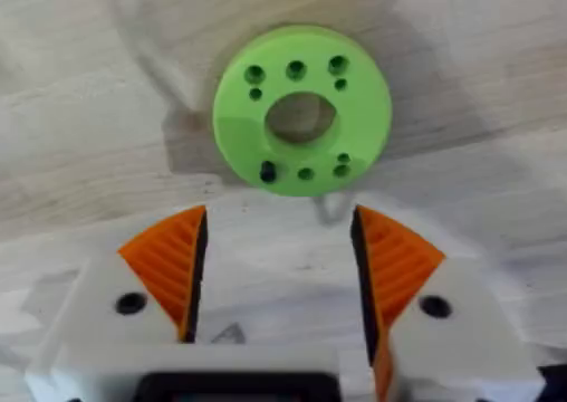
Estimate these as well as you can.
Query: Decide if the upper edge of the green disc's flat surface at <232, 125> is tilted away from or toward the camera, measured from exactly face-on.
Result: Toward the camera.
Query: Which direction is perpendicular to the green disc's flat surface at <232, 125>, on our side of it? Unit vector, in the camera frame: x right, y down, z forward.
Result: [0.01, 0.60, -0.80]
